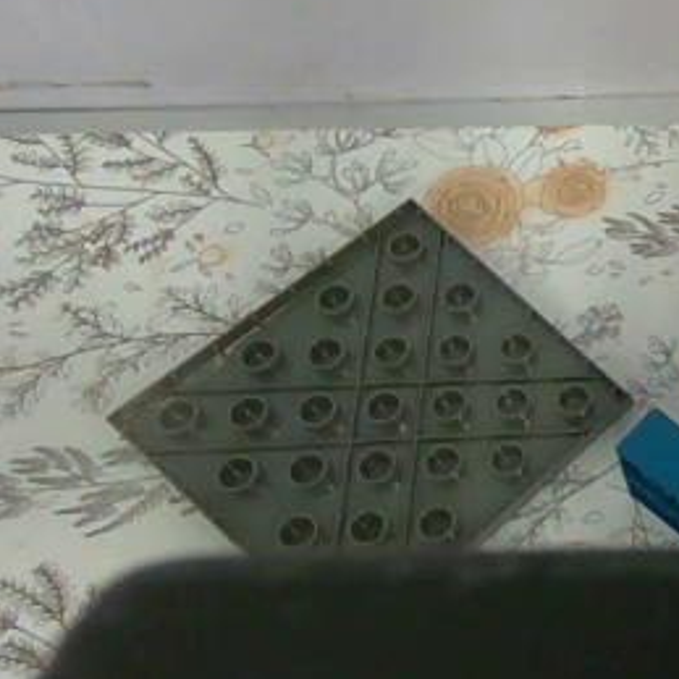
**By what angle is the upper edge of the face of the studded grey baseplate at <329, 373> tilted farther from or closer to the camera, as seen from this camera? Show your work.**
Normal (right, down, forward): x=-0.27, y=-0.35, z=-0.90
Result: 20 degrees farther from the camera

